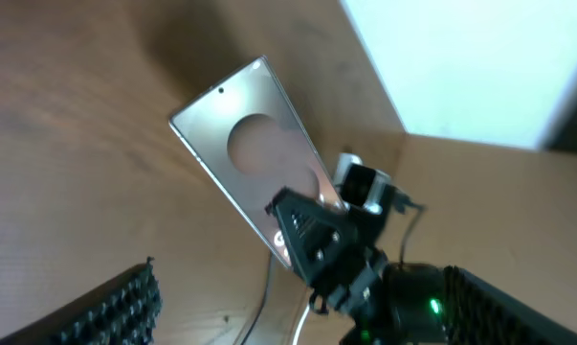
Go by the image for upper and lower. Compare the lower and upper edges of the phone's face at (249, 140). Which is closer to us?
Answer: the upper edge
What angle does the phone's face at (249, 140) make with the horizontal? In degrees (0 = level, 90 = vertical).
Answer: 26°
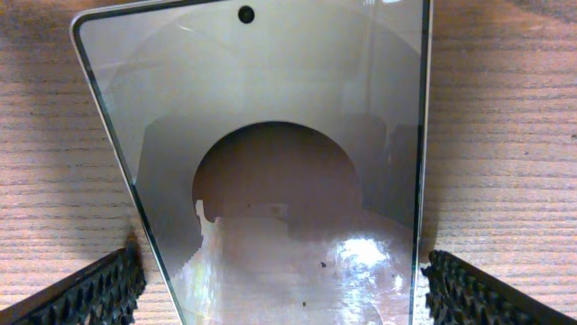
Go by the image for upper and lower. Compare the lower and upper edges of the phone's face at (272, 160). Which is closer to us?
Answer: the upper edge
